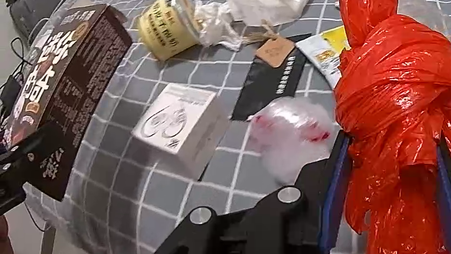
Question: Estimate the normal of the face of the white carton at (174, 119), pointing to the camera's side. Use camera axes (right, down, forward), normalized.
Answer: (-0.38, -0.63, -0.68)

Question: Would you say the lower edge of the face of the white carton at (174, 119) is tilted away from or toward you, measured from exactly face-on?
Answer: toward

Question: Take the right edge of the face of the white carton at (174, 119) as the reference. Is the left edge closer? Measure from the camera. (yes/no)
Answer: no

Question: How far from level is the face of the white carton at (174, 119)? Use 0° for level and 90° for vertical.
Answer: 4°

